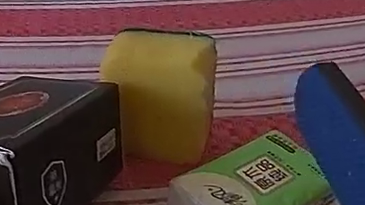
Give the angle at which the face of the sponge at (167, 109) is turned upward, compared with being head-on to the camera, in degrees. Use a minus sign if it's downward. -34
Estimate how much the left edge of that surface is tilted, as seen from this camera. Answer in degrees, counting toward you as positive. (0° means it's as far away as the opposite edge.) -3
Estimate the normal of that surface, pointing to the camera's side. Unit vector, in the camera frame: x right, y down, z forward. [-0.02, 0.55, -0.84]
